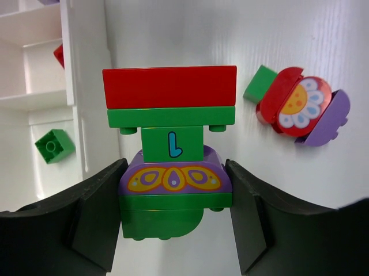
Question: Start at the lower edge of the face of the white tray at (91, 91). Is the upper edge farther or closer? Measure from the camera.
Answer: farther

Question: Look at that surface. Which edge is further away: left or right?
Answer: the right edge

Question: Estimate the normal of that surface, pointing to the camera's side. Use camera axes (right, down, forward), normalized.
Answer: x=0.99, y=-0.11, z=-0.08

